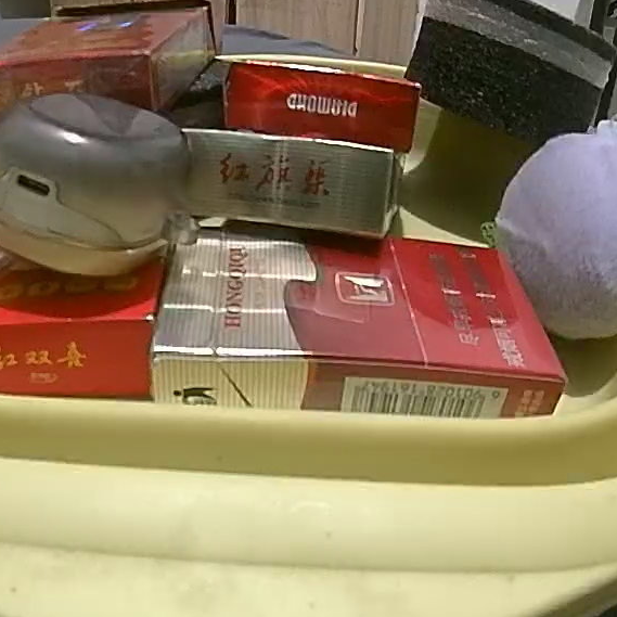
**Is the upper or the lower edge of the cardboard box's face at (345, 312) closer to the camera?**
the lower edge

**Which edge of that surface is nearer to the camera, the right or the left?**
the left edge

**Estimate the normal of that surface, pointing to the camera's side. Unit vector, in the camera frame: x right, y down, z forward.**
(0.11, -0.79, -0.60)

